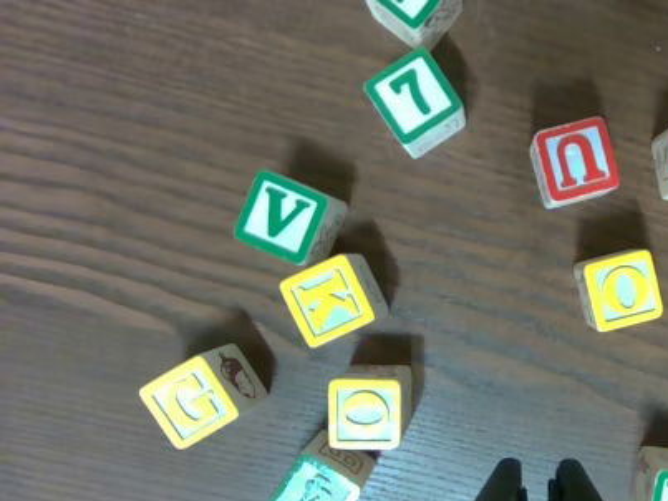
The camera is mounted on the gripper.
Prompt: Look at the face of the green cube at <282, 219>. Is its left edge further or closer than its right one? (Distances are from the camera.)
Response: Further

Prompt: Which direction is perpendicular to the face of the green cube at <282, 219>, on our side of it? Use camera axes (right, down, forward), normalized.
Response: (-0.28, -0.02, -0.96)

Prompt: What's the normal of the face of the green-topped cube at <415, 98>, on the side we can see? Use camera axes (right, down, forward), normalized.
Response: (-0.28, 0.00, -0.96)

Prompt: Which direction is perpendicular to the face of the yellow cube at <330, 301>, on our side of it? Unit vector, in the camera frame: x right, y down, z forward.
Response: (-0.28, 0.01, -0.96)

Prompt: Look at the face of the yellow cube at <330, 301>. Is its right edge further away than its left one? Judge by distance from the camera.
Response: No

